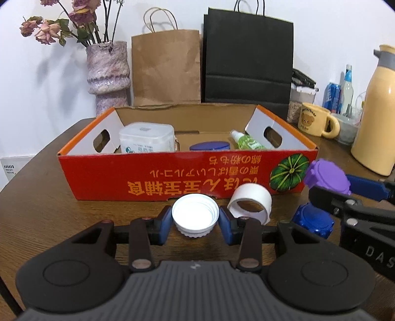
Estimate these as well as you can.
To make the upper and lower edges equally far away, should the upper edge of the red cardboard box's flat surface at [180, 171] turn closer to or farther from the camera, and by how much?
turn it farther from the camera by 37 degrees
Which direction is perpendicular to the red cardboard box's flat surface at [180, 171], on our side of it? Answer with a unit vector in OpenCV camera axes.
x=0.09, y=0.55, z=-0.83
